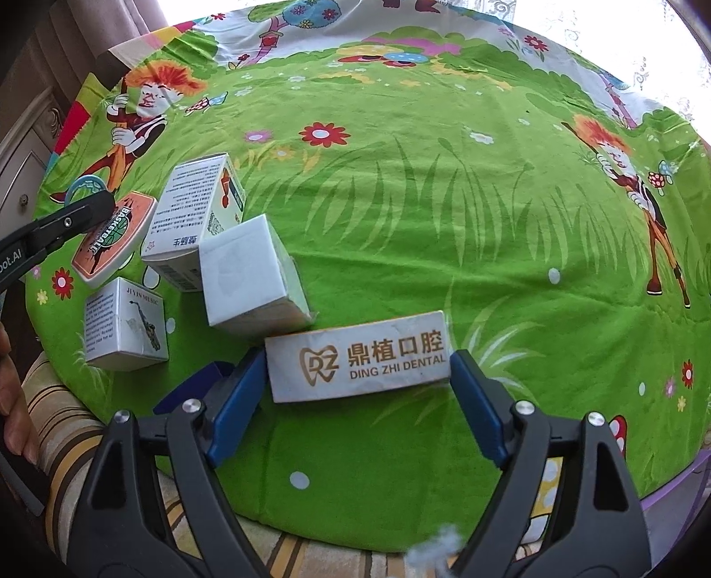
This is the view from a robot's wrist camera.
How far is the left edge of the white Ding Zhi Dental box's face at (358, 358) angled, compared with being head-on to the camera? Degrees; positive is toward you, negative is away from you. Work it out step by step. Normal (right, down, forward): [-0.04, -0.21, -0.98]
Result: -2
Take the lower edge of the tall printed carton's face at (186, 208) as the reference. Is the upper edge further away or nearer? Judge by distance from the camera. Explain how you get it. Normal (right, down, forward): [-0.01, -0.39, -0.92]
Result: Further away.
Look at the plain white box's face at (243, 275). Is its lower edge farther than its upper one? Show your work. Normal (right, down, forward): [-0.05, -0.35, -0.93]
Result: Nope.
